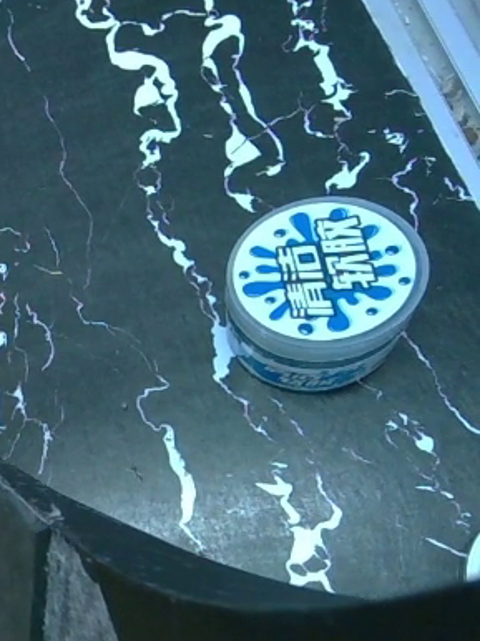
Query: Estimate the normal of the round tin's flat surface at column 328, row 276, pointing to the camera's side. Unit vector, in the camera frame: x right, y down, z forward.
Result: (0.00, -0.32, -0.95)
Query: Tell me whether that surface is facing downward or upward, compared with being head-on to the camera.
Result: upward
